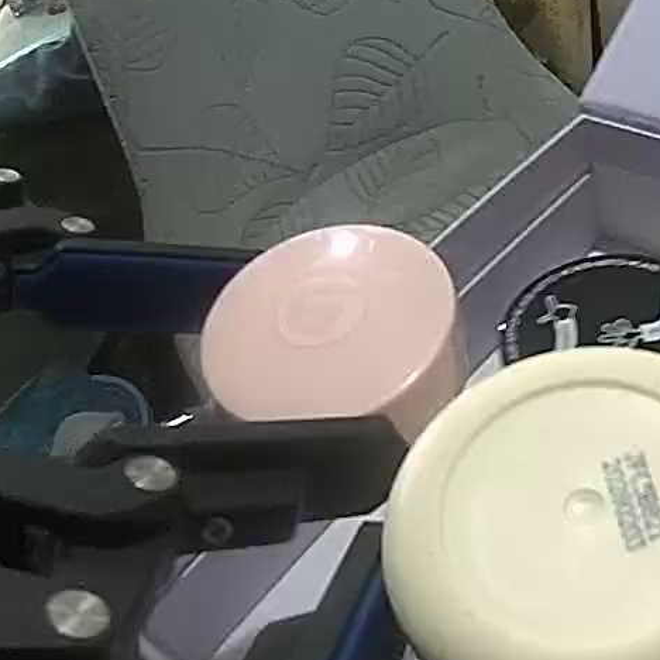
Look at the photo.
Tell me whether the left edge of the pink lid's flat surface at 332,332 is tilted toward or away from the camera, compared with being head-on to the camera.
Away from the camera.

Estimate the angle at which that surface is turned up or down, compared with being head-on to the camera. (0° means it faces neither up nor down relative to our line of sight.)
Up by 38°.

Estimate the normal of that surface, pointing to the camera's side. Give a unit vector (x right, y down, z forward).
[-0.31, -0.59, -0.74]

